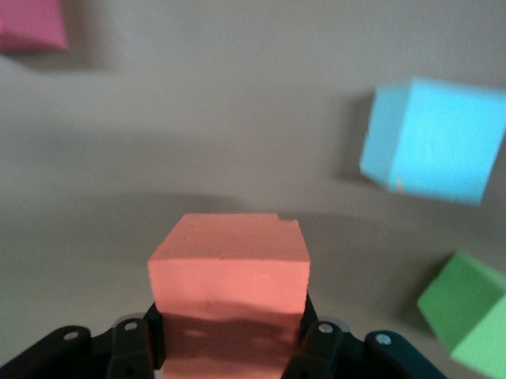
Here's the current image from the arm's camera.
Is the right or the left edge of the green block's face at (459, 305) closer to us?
Right
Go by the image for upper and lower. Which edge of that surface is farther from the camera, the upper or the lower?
Upper
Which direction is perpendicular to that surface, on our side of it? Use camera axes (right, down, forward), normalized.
x=-0.88, y=-0.47, z=-0.01
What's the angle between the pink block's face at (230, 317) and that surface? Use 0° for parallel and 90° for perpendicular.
82 deg
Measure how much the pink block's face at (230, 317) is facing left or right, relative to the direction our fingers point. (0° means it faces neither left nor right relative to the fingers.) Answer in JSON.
{"direction": "left", "degrees": 1}
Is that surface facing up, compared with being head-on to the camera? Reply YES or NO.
NO
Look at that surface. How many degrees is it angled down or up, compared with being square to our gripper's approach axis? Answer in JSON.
{"direction": "down", "degrees": 16}
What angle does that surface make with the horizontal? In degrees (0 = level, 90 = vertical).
6 deg
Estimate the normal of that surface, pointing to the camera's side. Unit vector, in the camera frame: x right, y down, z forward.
x=-0.03, y=0.35, z=-0.94
